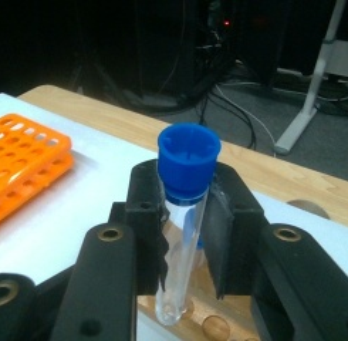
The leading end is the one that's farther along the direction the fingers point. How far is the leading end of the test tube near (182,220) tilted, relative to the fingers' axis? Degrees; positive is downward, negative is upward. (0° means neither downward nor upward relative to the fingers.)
66
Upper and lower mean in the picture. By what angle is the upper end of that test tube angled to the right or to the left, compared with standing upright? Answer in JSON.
{"direction": "right", "degrees": 2}
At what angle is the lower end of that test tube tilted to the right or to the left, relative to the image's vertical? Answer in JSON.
{"direction": "left", "degrees": 5}
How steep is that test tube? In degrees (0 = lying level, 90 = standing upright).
87 degrees.
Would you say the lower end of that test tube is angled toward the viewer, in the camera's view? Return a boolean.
False
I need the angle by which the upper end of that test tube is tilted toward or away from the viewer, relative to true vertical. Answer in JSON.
{"direction": "toward", "degrees": 1}
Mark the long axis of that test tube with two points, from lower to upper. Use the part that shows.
(172,325) and (191,124)
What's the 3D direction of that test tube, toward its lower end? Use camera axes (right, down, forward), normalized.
x=-0.04, y=0.74, z=0.67
